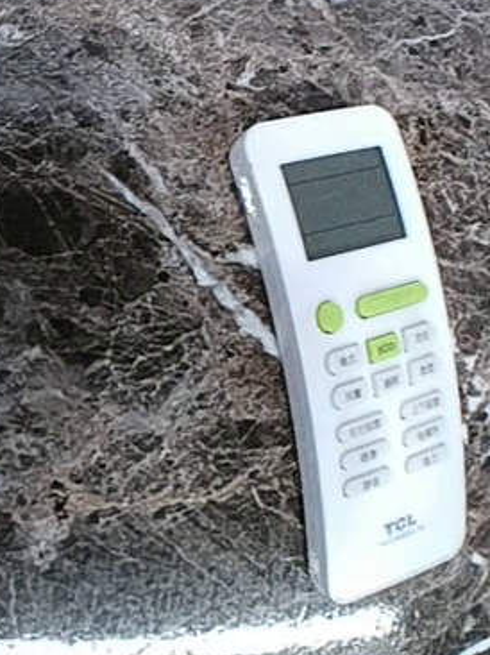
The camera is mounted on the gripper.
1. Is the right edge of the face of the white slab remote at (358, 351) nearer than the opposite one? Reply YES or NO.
NO
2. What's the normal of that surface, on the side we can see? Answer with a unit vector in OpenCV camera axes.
[0.38, -0.01, -0.92]
